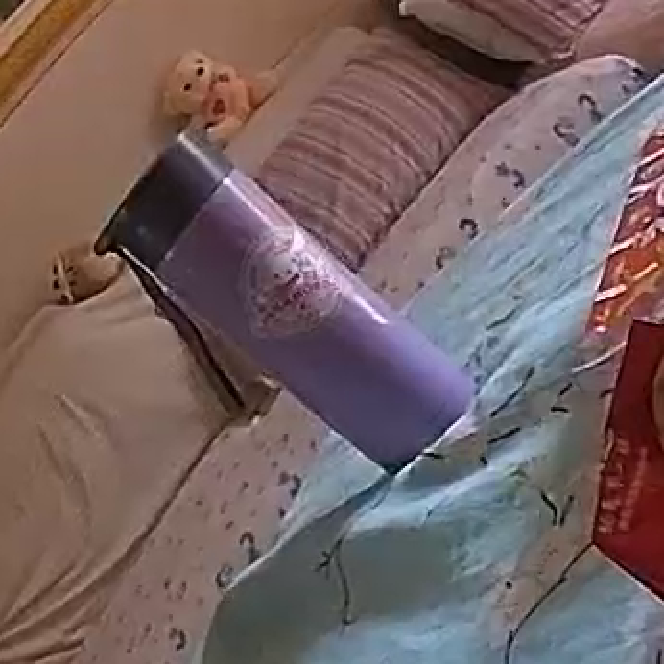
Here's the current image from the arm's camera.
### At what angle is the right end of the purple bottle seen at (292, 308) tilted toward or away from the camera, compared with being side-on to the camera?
3° away

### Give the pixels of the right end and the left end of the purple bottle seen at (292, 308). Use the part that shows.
(447, 438) and (143, 174)

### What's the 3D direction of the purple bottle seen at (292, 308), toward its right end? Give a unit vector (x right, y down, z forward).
(0.78, 0.62, 0.09)

